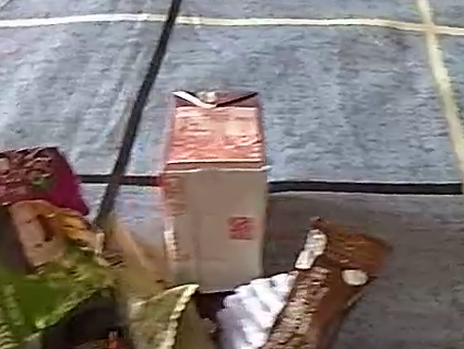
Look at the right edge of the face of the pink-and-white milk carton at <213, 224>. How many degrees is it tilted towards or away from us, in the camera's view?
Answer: 0°
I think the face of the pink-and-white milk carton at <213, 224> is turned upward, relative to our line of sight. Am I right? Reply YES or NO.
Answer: NO
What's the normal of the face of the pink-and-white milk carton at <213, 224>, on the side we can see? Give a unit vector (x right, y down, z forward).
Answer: [0.02, 0.42, -0.91]
